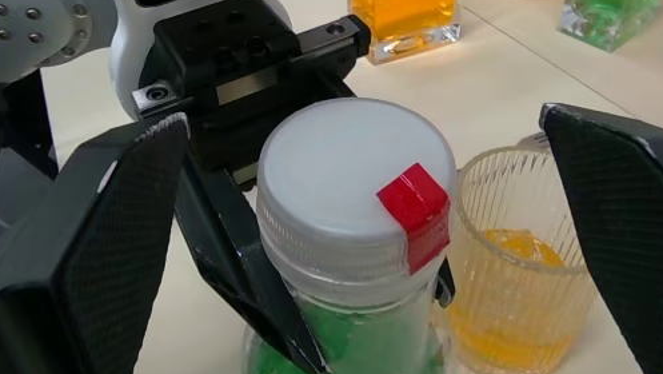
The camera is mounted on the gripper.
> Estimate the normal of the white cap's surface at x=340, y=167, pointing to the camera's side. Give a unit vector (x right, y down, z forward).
(-0.04, -0.66, -0.75)
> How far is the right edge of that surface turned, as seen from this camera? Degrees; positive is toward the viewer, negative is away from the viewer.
2
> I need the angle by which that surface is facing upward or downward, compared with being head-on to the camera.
43 deg up
